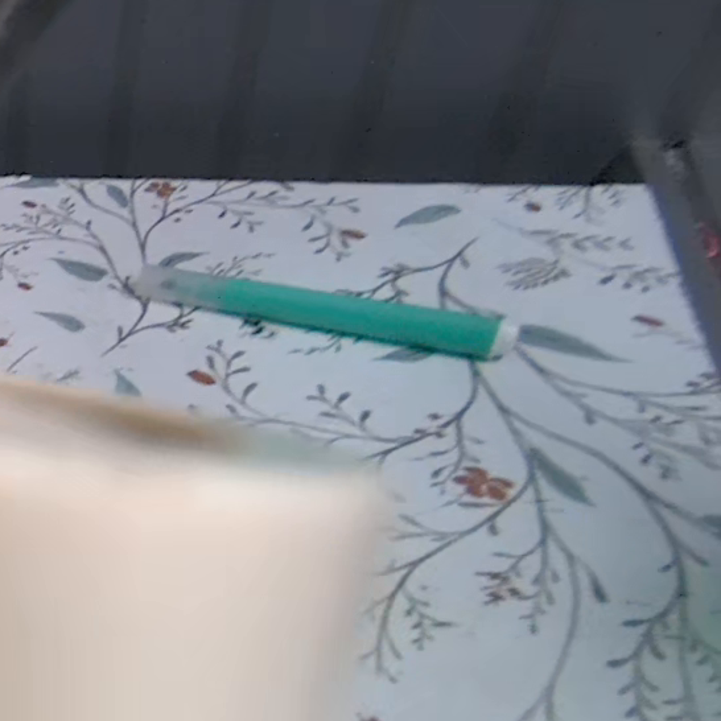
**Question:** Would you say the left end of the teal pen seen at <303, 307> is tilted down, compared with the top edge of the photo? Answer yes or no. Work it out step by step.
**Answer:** Ends: left <132, 277>; right <514, 344>
Result: no

